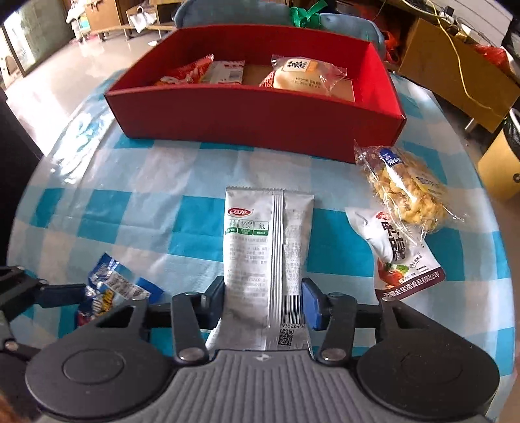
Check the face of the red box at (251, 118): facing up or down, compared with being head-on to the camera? Down.
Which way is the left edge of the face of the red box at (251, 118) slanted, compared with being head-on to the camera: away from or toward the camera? Away.
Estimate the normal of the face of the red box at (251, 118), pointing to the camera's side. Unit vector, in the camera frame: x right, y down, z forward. [-0.19, 0.86, -0.47]
